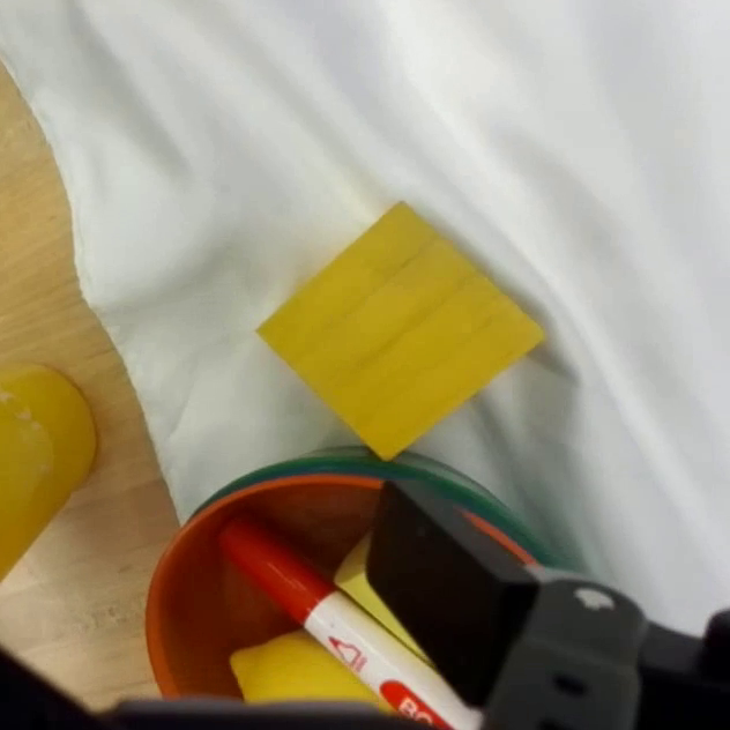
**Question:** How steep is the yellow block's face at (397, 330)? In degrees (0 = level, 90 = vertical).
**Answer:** 13 degrees

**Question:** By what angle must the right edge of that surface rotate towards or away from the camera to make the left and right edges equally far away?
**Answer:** turn it towards the camera by 3 degrees

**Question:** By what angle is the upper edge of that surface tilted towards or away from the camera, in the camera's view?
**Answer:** away from the camera by 3 degrees

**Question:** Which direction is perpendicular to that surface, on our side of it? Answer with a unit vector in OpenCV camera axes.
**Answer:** x=0.03, y=-0.02, z=-1.00

